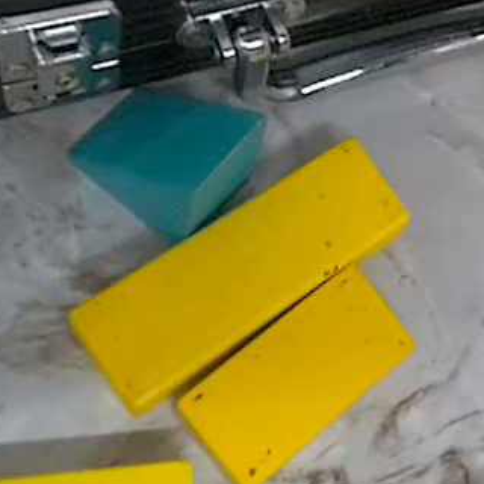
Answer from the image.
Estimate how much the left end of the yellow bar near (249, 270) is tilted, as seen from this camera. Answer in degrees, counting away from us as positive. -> -14
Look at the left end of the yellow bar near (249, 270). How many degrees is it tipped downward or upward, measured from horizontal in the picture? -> downward by 36°
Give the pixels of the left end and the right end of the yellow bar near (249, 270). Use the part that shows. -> (103, 376) and (383, 173)
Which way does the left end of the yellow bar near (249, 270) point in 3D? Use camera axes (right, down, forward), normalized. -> x=-0.80, y=0.55, z=-0.25
